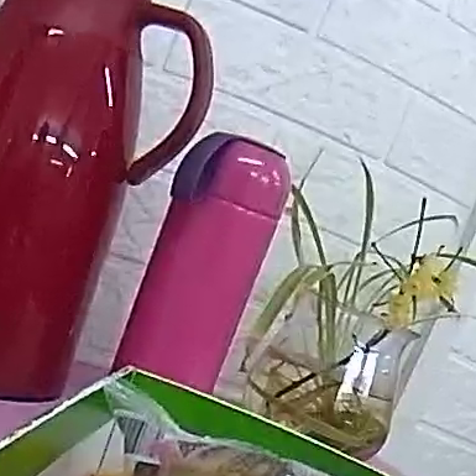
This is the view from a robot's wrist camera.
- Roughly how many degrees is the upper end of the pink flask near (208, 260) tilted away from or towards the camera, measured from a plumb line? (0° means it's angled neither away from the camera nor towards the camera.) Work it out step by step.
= Ends: upper (251, 140); lower (166, 383)
Axis, lower to upper (right, down, forward): [0.33, -0.94, -0.05]
Up: [0.35, -0.94, -0.02]
Result: towards the camera by 1 deg
